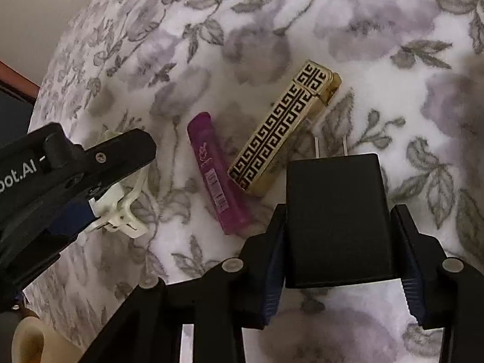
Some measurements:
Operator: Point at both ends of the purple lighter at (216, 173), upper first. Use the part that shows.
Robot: (196, 114) and (240, 232)
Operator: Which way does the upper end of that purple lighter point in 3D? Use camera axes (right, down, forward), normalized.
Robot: (-0.36, -0.85, 0.38)
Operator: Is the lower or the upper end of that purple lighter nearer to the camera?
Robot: The lower end.
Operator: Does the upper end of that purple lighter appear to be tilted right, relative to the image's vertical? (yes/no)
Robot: No.
